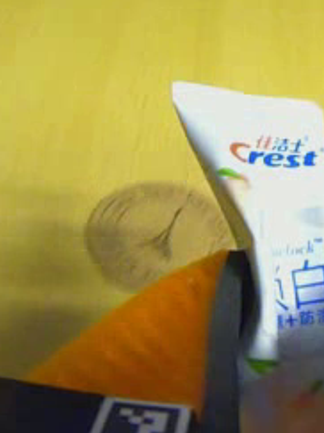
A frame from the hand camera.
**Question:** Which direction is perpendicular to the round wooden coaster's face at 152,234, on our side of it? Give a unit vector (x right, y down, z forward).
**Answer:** [0.09, -0.50, -0.86]

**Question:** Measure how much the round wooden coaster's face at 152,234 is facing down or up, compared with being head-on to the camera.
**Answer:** up by 28 degrees

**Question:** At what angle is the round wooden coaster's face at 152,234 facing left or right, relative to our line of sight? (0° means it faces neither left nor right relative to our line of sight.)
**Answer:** right by 5 degrees

